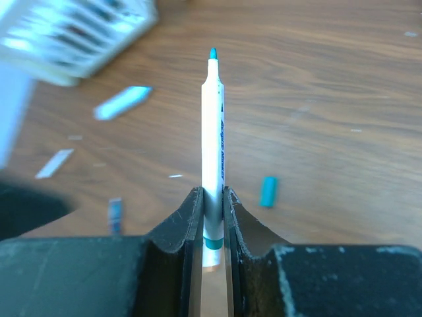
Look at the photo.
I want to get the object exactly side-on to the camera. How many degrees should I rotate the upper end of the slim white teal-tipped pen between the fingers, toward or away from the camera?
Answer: 0 degrees
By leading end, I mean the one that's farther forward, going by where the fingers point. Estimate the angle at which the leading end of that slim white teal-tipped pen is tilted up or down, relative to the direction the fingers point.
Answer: up by 40 degrees
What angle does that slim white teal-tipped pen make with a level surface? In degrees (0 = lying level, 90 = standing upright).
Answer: 11 degrees
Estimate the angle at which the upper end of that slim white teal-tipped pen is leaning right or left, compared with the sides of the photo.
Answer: 0 degrees
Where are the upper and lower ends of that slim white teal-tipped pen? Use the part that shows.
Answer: 212,48 and 213,269
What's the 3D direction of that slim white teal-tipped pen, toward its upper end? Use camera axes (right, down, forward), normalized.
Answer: x=0.00, y=-1.00, z=0.01
